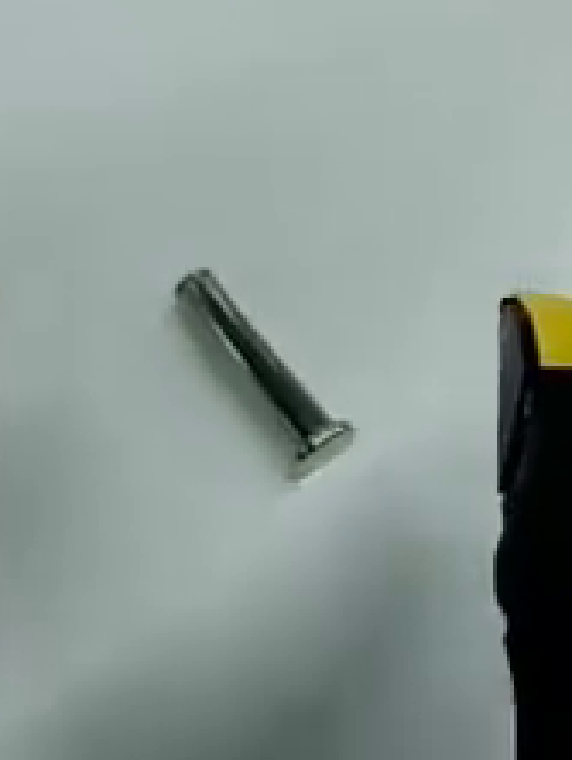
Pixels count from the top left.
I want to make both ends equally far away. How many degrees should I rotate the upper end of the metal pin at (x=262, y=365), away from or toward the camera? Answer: turn it 22 degrees toward the camera
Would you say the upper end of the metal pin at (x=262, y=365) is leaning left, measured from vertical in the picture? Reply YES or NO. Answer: YES
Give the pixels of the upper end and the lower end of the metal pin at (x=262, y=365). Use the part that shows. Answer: (x=190, y=273) and (x=337, y=454)
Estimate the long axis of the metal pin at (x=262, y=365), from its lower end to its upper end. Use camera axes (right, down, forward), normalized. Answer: x=-0.58, y=-0.74, z=0.33
